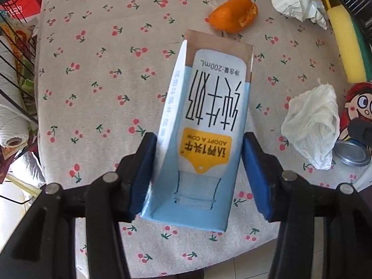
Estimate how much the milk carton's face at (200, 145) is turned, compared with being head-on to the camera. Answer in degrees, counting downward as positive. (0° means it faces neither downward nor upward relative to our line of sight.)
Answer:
-7
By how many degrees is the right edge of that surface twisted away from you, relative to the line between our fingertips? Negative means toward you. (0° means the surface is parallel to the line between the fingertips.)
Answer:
6
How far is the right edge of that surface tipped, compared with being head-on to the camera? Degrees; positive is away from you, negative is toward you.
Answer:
8
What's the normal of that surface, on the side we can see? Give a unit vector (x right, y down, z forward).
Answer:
[0.07, -0.15, -0.99]
